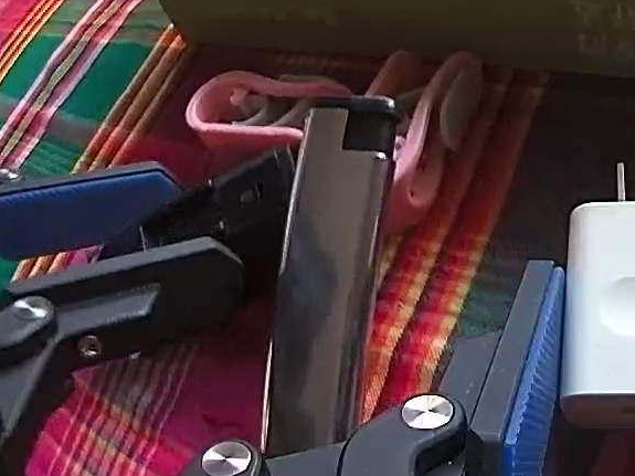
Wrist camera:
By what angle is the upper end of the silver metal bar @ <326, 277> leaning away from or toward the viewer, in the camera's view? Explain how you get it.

Ends: upper <358, 93>; lower <310, 463>
Axis, lower to upper (right, down, forward): (0.17, -0.97, 0.15)
Result: away from the viewer by 6 degrees

